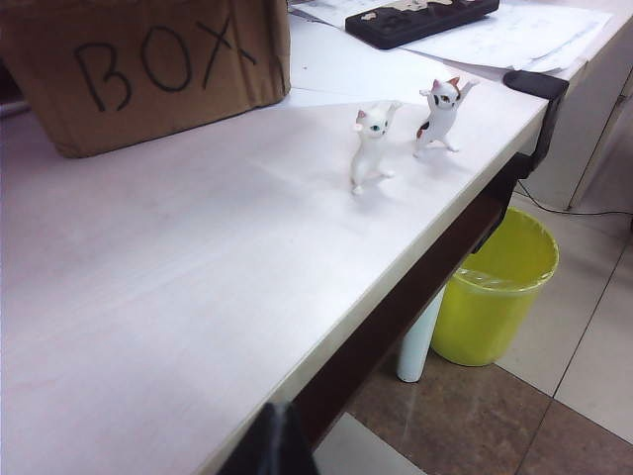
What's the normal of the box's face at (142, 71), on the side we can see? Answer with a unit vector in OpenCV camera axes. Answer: [0.49, 0.56, -0.67]
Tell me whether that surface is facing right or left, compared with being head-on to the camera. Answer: Right
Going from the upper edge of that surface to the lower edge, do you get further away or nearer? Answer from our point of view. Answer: Further away
